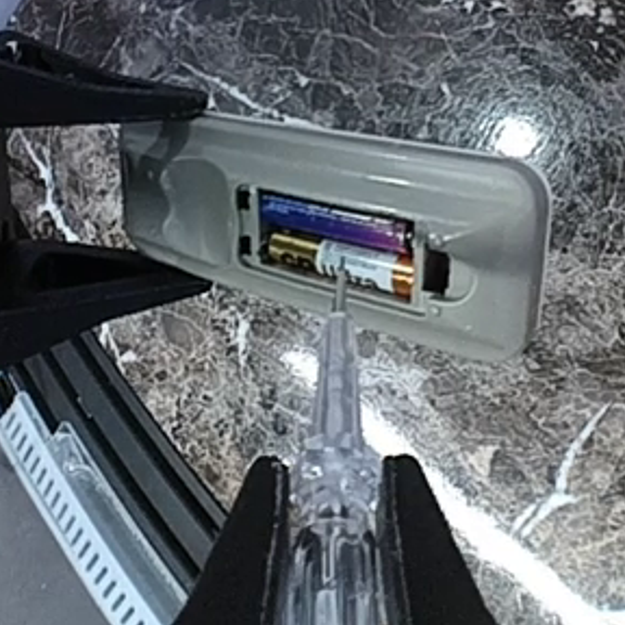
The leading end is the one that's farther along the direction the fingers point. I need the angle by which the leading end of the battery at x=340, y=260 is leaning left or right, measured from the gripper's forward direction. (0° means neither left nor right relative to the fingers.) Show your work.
Ends: left x=265, y=243; right x=415, y=276
Axis, right to left (right, down, forward): x=-0.83, y=-0.23, z=0.51
Fingers: x=0.03, y=-0.66, z=0.75
Result: 59° left
